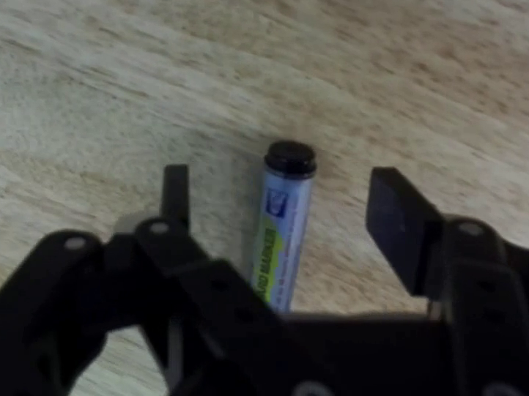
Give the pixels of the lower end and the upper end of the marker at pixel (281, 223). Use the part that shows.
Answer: (269, 309) and (293, 141)
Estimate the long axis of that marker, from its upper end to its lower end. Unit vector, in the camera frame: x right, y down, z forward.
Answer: (-0.11, 0.86, 0.50)
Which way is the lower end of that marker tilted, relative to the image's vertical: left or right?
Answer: Left.
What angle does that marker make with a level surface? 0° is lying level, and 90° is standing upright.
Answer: 0 degrees.
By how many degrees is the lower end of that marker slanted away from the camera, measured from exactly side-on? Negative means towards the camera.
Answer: 34
